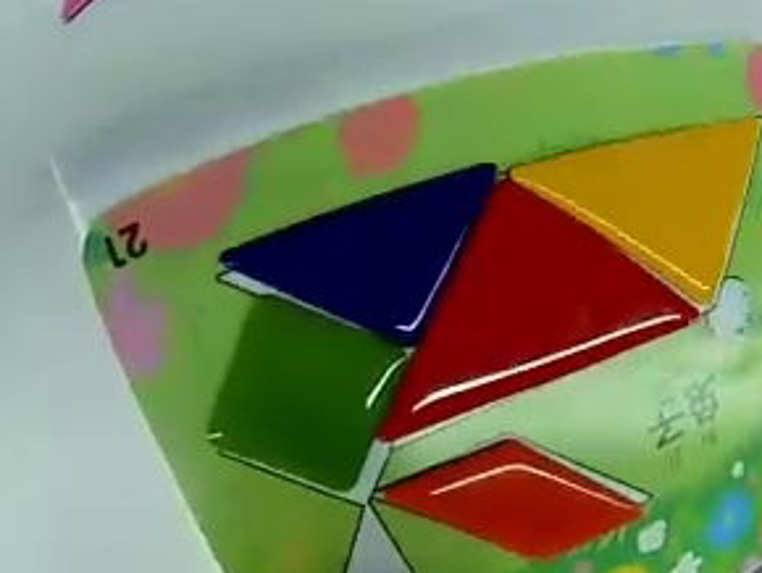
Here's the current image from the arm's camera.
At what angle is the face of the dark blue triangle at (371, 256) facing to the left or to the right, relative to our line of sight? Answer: To the right by 7 degrees
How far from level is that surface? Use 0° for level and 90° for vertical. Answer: 1 degree
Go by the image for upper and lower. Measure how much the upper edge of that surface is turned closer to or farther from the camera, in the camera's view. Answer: Farther from the camera by 6 degrees
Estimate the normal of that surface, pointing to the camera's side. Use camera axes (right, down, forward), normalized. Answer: x=0.14, y=-0.06, z=-0.99
